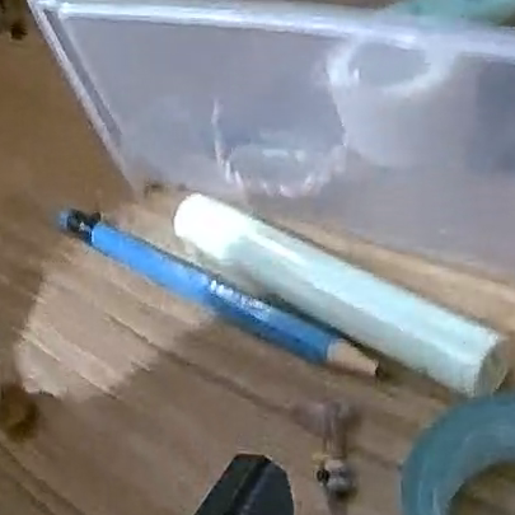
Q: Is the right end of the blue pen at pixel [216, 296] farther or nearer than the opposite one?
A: Nearer.
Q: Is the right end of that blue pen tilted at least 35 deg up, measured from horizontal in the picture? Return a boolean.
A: False
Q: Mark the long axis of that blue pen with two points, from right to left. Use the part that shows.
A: [376, 372] and [60, 214]
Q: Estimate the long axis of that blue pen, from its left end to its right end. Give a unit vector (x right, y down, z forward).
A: (0.69, 0.29, -0.66)
